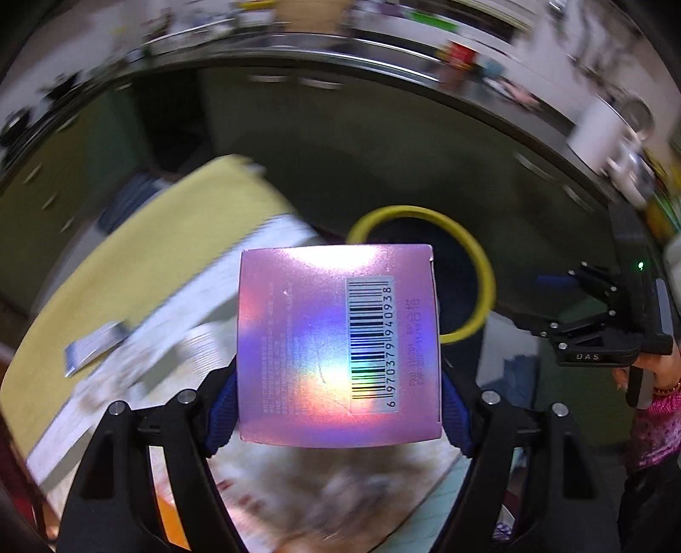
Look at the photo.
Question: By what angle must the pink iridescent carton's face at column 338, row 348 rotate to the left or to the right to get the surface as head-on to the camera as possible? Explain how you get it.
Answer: Normal (right, down, forward): (-0.02, -0.30, -0.95)
Result: Turn it 1 deg right.

